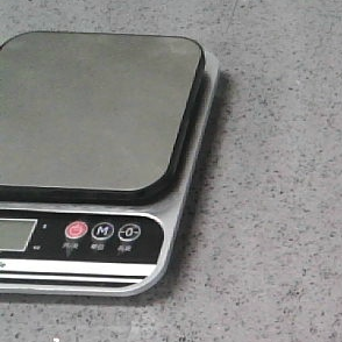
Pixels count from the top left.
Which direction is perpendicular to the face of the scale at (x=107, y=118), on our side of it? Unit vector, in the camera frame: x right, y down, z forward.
(-0.23, -0.67, -0.70)
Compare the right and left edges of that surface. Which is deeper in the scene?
left
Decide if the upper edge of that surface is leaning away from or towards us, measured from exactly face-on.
away
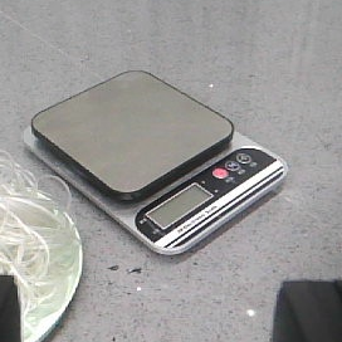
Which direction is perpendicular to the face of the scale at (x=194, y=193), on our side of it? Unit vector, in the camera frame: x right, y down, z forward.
(0.08, -0.71, -0.70)
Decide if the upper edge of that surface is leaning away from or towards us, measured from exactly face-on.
away
